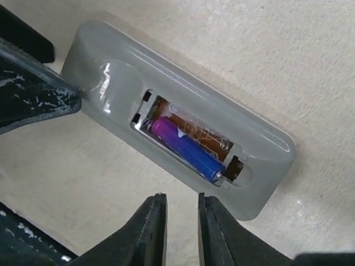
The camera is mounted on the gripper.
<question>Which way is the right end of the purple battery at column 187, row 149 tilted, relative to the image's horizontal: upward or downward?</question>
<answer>down</answer>
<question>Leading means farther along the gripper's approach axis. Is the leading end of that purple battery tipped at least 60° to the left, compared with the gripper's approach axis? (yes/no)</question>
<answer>no</answer>
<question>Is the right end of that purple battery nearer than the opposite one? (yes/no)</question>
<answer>yes</answer>
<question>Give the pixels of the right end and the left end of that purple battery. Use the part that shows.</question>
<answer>column 220, row 176 and column 154, row 121</answer>
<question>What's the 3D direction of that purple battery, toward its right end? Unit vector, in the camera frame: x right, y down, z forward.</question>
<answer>(0.71, 0.58, -0.40)</answer>
